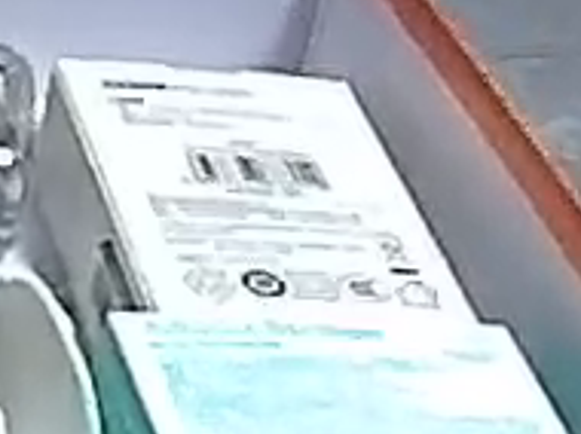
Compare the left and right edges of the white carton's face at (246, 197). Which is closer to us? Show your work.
Normal (right, down, forward): (0.27, -0.80, -0.53)
Result: left
